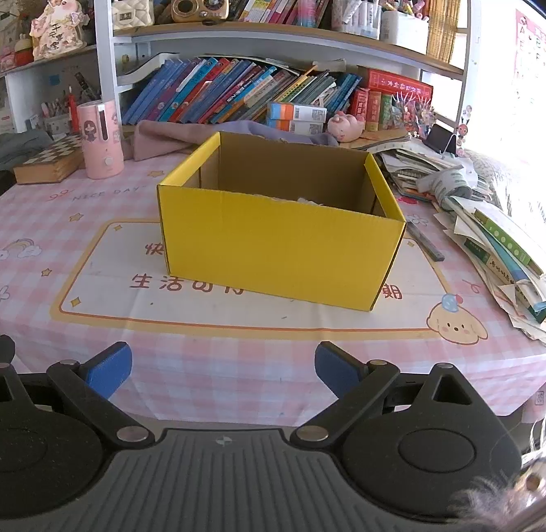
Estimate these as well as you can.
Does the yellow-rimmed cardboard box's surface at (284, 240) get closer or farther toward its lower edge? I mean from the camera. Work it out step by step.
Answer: Normal (right, down, forward): x=-0.13, y=0.63, z=-0.77
Result: farther
